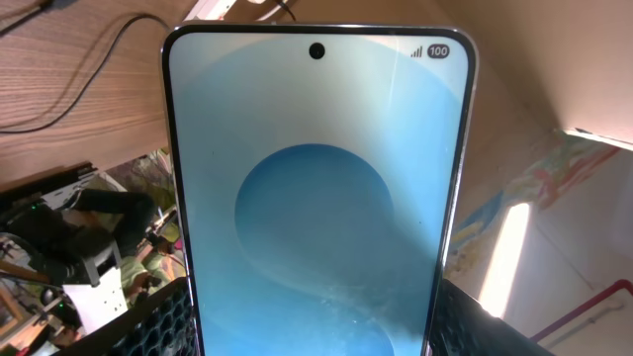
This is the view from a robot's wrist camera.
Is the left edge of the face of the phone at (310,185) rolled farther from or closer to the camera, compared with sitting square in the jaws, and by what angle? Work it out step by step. Normal (right, down, forward): [-0.02, 0.30, -0.95]
Line between the fingertips: [1.00, 0.01, 0.00]
Result: farther by 1 degree
